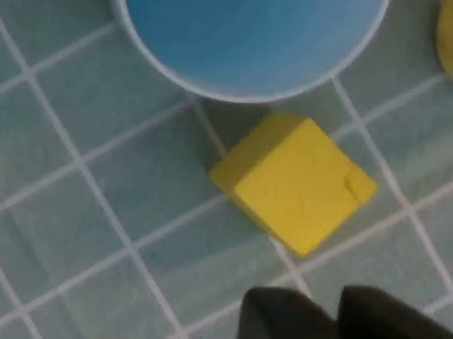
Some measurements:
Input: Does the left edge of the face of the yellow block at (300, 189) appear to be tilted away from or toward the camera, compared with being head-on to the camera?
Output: Toward.
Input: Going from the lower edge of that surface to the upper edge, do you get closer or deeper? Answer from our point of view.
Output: Closer.
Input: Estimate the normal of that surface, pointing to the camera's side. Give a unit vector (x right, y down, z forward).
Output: (0.28, 0.12, -0.95)
